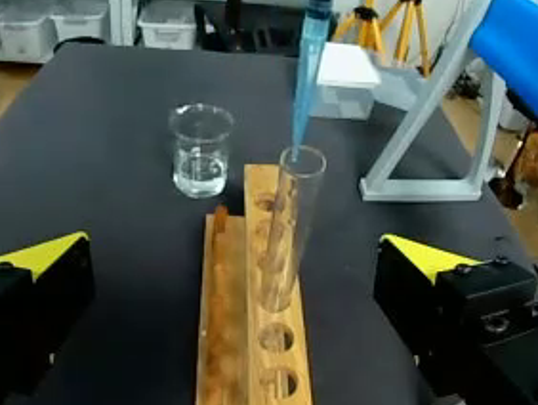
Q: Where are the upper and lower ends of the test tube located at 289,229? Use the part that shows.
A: 307,146 and 269,311
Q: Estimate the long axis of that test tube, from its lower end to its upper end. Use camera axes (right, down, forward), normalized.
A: [0.10, -0.67, -0.74]
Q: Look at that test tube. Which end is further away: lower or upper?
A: lower
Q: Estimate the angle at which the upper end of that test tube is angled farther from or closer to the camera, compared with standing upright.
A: closer by 2 degrees
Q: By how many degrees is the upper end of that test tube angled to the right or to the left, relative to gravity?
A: left by 1 degree
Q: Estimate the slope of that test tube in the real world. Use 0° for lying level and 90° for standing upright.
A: 88 degrees
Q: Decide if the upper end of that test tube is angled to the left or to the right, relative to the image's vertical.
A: right
